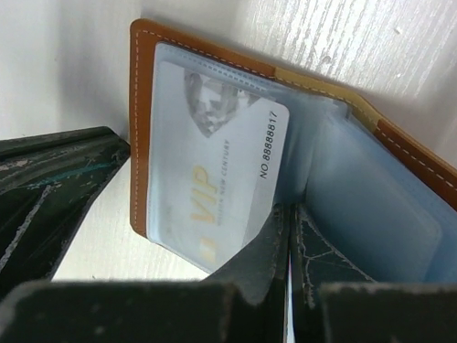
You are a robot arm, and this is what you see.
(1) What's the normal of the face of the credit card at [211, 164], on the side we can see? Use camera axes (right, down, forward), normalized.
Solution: [-0.55, 0.38, -0.75]
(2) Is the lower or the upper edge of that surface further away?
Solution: The lower edge
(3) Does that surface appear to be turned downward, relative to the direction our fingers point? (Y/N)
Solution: N
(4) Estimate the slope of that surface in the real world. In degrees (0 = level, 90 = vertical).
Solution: 3 degrees
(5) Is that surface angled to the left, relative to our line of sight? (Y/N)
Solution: Y
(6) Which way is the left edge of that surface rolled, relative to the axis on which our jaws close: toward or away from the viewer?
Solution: Away from the viewer
